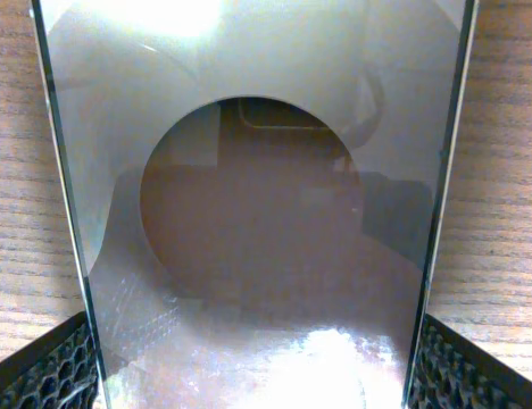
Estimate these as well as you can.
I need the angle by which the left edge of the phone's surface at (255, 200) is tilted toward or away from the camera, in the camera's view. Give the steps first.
Normal (right, down, forward): (0.04, 0.32, -0.95)
Result: Toward by 1°
